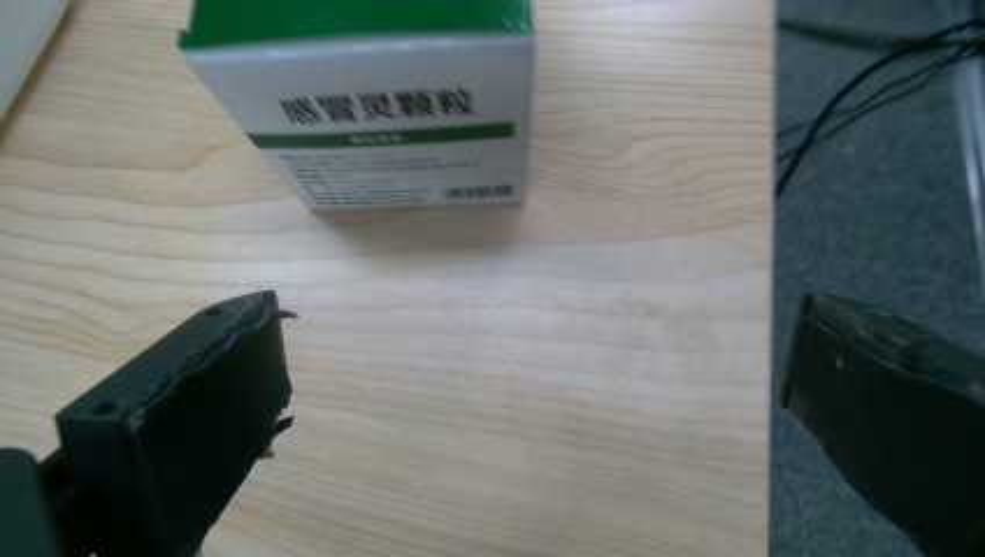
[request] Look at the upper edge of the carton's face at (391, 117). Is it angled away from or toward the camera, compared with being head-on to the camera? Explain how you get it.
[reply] Normal (right, down, forward): (0.03, 0.94, -0.33)
Result: Toward the camera.
